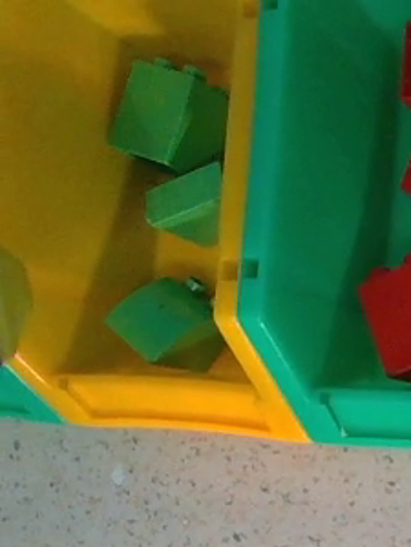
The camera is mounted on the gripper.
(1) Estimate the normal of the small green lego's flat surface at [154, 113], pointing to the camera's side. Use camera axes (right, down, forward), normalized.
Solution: (-0.62, -0.21, -0.76)
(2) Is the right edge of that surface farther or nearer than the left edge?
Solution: nearer
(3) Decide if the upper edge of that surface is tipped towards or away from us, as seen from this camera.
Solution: away
